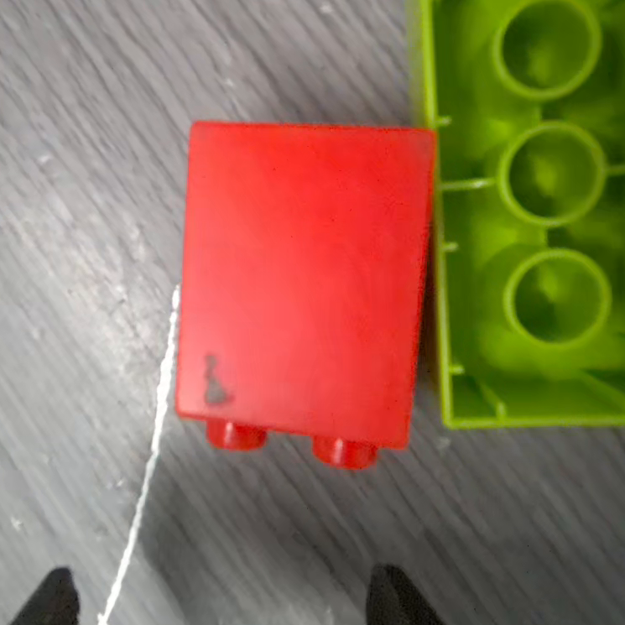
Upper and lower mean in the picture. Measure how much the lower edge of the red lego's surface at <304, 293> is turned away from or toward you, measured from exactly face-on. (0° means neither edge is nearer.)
7 degrees away.

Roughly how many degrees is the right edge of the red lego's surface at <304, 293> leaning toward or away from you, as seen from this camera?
5 degrees toward.

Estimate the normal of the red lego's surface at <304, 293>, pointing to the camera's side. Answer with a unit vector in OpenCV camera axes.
x=-0.07, y=0.14, z=-0.99

